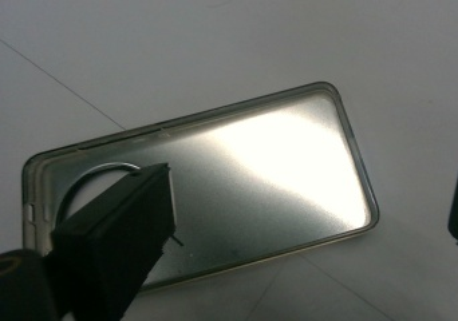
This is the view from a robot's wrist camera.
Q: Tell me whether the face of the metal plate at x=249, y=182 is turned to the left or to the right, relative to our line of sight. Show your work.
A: Normal (right, down, forward): (-0.24, -0.24, -0.94)
Result: left
